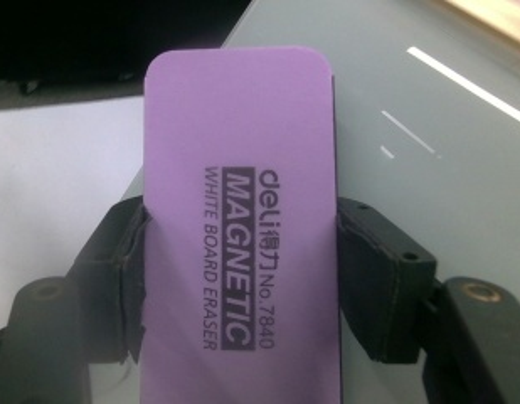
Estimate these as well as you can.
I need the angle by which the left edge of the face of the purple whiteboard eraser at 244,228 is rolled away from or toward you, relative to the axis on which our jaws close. away from me by 6°
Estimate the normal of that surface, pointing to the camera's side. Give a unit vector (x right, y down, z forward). x=0.05, y=-0.05, z=-1.00
